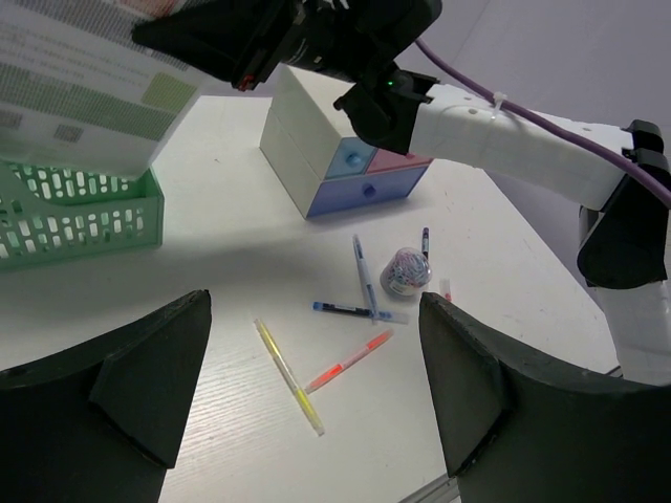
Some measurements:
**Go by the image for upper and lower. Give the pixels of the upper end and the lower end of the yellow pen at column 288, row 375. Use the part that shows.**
column 256, row 319 and column 322, row 434

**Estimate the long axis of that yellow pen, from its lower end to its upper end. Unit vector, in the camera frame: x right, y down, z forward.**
(-0.54, -0.76, 0.36)

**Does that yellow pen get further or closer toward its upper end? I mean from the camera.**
further

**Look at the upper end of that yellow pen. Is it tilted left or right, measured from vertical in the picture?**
left

